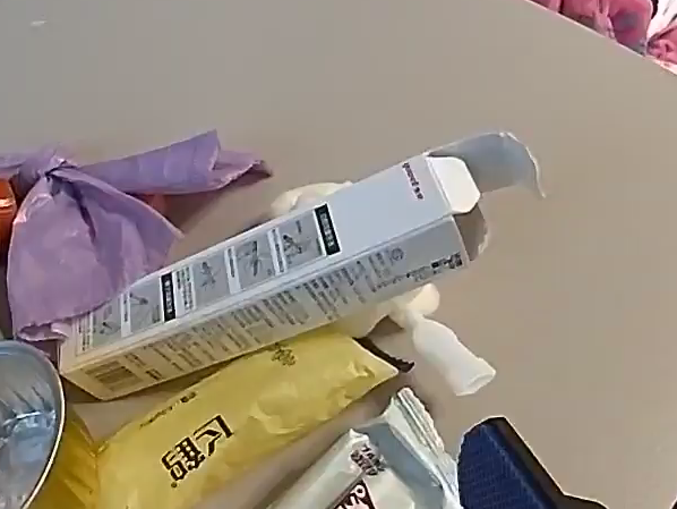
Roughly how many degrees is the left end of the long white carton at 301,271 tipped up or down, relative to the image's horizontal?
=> 24° down
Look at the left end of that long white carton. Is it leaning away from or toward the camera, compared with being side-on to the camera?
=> away
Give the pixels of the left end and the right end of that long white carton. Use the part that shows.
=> 62,373 and 535,162
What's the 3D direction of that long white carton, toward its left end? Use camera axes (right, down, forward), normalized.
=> x=-0.90, y=0.40, z=0.14
